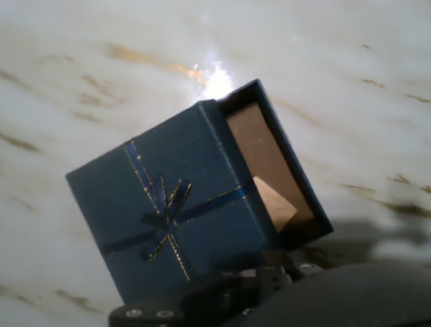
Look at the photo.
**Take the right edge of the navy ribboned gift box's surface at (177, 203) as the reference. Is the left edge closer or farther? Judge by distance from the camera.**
Farther

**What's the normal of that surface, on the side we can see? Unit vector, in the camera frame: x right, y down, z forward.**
(-0.27, 0.14, -0.95)

